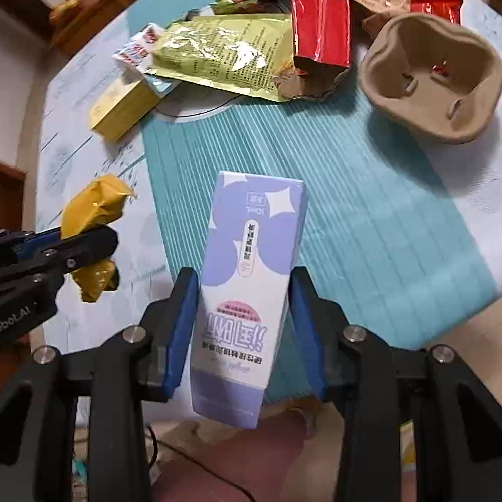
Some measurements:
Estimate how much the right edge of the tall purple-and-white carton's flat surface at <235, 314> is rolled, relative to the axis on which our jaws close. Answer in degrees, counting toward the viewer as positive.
18
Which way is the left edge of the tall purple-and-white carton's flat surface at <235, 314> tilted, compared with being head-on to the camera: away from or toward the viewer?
Away from the viewer.
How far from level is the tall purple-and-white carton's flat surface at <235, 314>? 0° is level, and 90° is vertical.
14°.
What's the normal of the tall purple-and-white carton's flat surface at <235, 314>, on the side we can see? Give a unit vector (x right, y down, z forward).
(-0.29, 0.06, -0.96)
